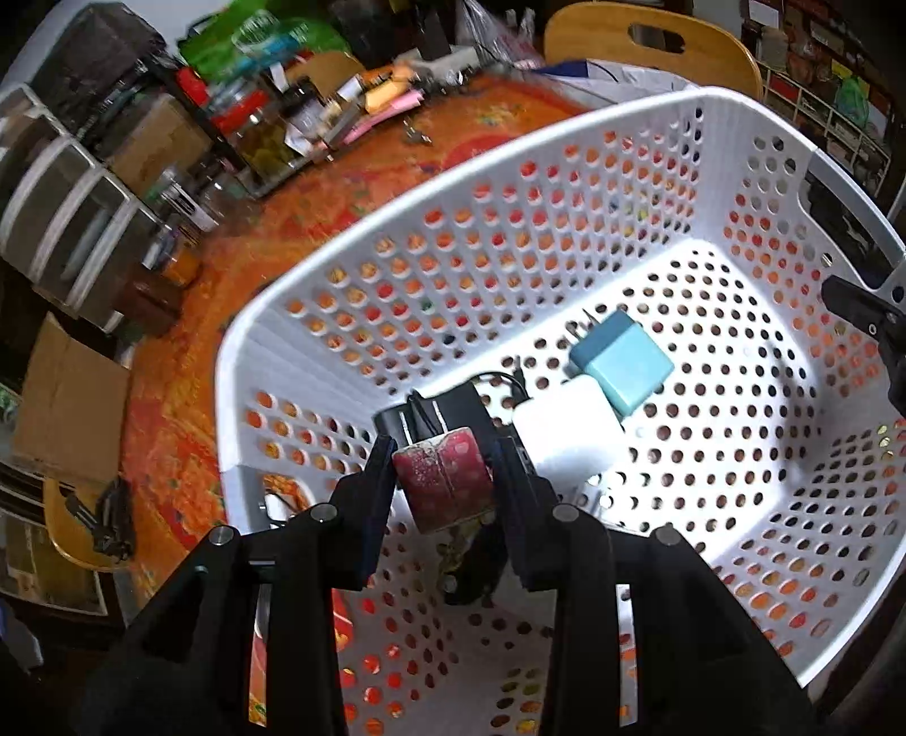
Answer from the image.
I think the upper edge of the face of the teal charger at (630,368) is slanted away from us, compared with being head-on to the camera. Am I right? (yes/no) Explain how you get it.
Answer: Normal (right, down, forward): [-0.25, -0.32, -0.92]
Result: yes
